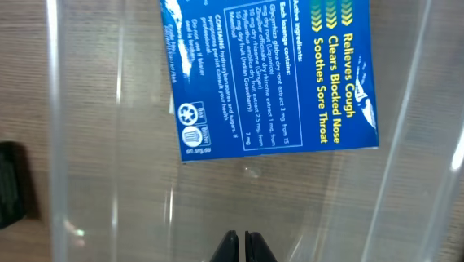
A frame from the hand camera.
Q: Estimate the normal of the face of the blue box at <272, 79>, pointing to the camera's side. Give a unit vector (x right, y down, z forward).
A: (-0.21, 0.19, -0.96)
